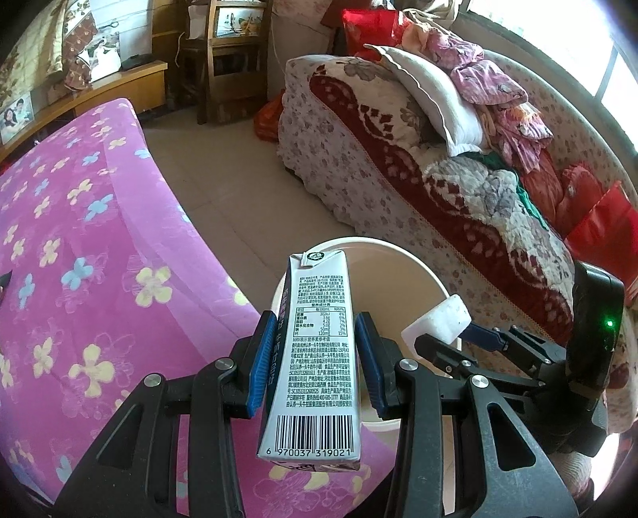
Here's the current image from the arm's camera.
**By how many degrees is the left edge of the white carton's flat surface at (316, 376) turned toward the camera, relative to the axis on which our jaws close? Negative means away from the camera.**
-4

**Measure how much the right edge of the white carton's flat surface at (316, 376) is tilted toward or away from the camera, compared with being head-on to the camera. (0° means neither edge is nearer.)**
3° toward.

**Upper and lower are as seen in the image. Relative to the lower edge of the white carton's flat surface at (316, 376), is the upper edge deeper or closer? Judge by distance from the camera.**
Deeper.

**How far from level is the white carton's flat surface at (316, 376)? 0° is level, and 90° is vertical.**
23°.

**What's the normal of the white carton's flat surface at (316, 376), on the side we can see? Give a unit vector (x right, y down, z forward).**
[-0.05, -0.80, -0.60]

